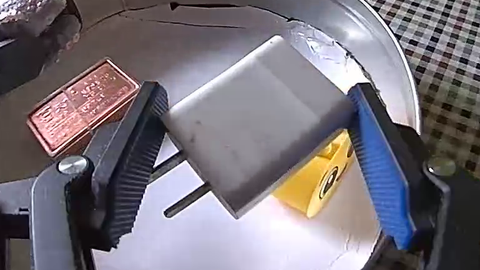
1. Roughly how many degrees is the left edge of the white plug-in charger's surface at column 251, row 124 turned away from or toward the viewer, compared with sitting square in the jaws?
2 degrees away
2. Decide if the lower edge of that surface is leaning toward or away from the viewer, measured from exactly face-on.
toward
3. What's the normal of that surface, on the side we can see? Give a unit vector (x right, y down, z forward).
(-0.06, -0.37, -0.93)
